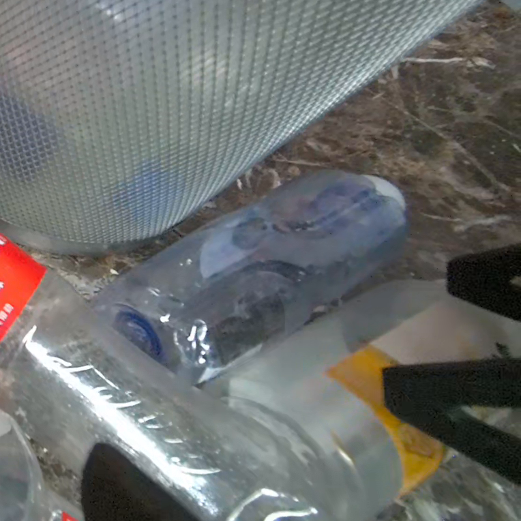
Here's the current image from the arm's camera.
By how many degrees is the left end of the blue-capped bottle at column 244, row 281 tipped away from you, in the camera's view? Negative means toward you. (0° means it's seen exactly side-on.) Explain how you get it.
Ends: left column 125, row 351; right column 398, row 189
Axis, right to left (right, down, forward): (-0.52, 0.39, -0.76)
Result: -50
